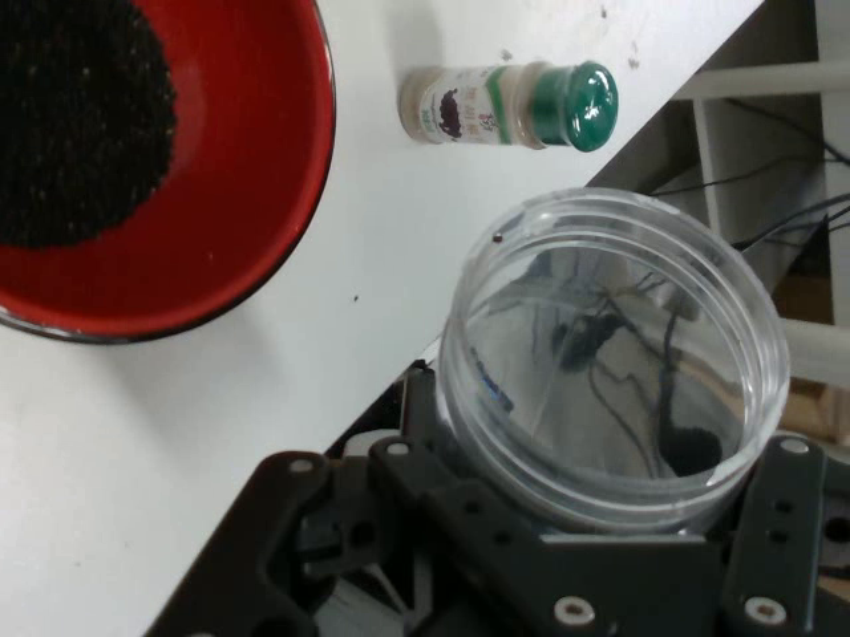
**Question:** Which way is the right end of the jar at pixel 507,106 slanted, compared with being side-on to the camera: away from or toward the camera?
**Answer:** toward the camera

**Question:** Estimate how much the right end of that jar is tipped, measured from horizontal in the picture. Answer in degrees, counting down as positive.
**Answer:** 0

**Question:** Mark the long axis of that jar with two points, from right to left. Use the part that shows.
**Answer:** 617,107 and 400,105

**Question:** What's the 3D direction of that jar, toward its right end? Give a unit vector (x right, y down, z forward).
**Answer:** [0.74, 0.18, -0.65]

